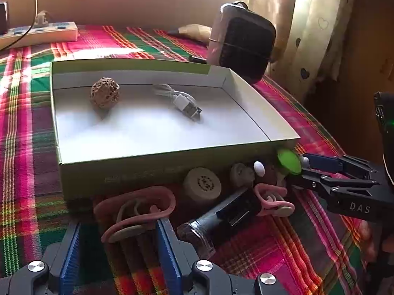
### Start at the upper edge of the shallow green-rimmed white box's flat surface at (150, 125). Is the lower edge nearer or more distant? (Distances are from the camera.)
nearer

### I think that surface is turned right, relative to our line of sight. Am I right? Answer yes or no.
yes

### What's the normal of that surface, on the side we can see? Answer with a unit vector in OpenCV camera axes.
(0.37, -0.70, -0.62)

